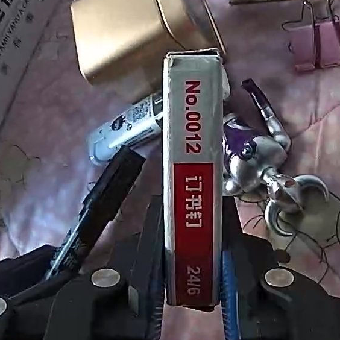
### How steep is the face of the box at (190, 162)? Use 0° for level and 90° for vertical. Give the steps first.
Normal (right, down, forward): (-0.06, 0.14, -0.99)
Up: (-0.44, -0.28, -0.85)
Result: 34 deg

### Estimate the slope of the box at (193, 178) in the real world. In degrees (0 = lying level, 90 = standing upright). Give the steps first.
Ends: upper (195, 49); lower (191, 307)
Axis, lower to upper (right, down, forward): (0.01, -0.99, -0.15)
Up: (-0.44, -0.28, -0.85)
Result: 23 deg

